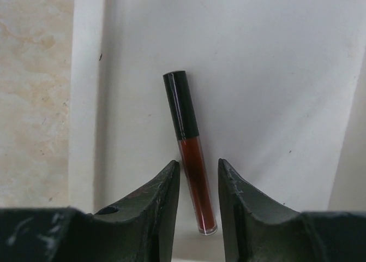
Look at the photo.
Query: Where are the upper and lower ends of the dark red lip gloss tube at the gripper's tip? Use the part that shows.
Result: [174, 71] and [209, 234]
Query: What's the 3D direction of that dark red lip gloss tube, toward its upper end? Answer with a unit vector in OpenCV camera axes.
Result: [-0.21, -0.96, -0.16]
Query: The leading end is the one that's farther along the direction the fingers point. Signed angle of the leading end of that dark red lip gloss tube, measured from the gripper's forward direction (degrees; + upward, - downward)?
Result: 51
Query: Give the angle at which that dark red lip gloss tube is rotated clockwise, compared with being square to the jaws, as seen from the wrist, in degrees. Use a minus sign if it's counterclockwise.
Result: -15
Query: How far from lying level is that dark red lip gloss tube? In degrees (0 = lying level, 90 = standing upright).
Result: 2 degrees
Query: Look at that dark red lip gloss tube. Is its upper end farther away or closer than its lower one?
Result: closer
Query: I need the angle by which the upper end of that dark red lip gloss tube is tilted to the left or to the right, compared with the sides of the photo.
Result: 12 degrees to the left
